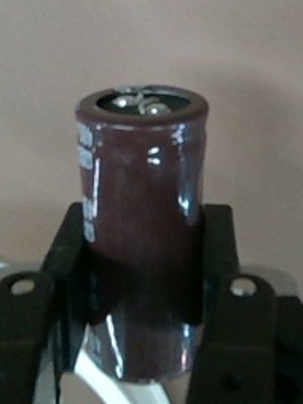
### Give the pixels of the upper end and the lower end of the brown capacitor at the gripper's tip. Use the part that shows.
(142,87) and (145,380)

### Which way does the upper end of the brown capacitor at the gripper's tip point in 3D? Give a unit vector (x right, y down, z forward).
[-0.01, -0.91, -0.41]

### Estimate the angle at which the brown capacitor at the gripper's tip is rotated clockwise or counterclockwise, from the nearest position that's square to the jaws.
CW by 1°

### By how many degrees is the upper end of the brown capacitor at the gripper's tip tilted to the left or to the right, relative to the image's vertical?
0°

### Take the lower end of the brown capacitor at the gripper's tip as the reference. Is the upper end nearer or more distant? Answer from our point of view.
Nearer

